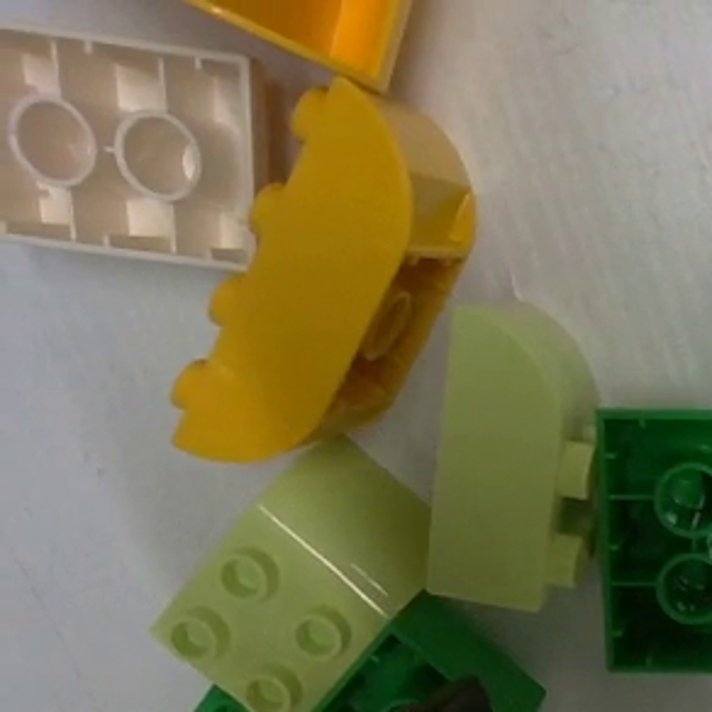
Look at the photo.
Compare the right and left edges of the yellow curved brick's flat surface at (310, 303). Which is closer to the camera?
right

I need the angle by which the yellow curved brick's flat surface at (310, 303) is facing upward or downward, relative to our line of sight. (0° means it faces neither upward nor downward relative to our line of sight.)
down by 3°

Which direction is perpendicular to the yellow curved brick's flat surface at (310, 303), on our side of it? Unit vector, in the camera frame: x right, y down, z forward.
[-0.40, 0.09, -0.91]

